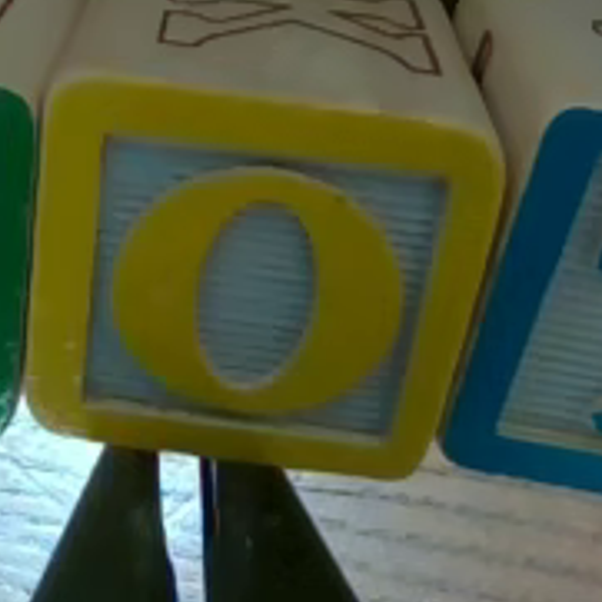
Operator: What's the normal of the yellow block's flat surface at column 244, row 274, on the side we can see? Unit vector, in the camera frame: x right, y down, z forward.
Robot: [0.05, 0.55, -0.84]
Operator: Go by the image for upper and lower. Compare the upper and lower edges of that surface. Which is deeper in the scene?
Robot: lower
